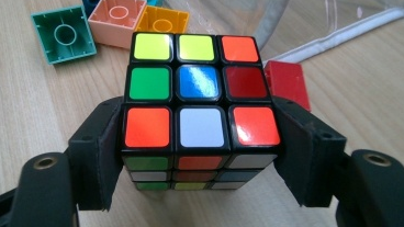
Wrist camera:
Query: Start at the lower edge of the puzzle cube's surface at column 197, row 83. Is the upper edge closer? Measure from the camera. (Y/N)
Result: N
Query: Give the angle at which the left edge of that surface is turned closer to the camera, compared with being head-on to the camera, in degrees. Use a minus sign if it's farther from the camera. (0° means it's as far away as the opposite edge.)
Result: 9
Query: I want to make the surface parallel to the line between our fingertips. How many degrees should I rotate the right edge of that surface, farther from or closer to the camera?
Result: Turn it 2° closer to the camera
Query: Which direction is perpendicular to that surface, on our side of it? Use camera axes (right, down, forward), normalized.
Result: [0.15, -0.47, -0.87]
